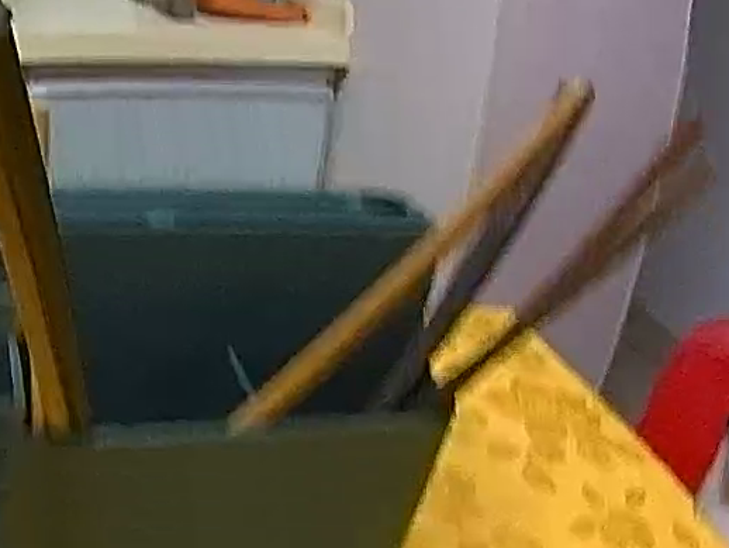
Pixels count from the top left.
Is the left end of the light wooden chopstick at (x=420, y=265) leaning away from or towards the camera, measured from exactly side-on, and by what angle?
Away by 4°
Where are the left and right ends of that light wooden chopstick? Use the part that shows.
(x=233, y=434) and (x=591, y=86)
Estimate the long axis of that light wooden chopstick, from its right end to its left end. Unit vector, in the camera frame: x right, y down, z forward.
(-0.73, 0.67, 0.13)
